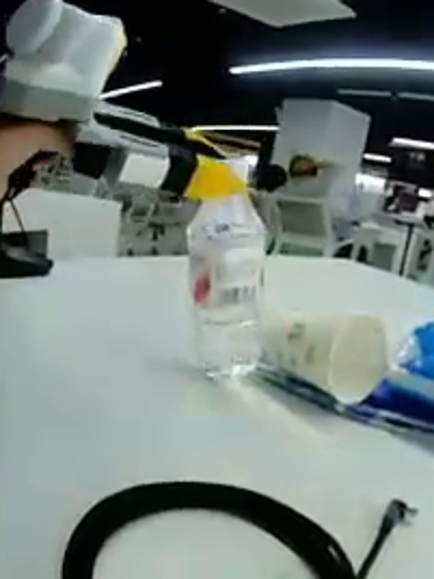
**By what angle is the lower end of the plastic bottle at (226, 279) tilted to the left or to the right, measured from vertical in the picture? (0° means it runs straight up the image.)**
right by 3 degrees

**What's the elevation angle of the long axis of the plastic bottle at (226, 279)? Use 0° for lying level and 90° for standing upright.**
78 degrees

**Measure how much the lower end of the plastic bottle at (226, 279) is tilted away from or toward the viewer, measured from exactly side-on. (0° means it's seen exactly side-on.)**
away by 17 degrees

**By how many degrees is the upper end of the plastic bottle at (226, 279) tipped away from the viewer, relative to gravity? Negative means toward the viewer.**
-5

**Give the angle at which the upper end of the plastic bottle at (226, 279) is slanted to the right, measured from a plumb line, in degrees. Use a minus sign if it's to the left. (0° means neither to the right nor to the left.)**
-11

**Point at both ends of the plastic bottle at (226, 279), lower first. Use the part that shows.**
(232, 376) and (221, 183)

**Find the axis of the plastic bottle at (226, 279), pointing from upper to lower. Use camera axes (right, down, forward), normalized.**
x=0.07, y=0.95, z=0.30

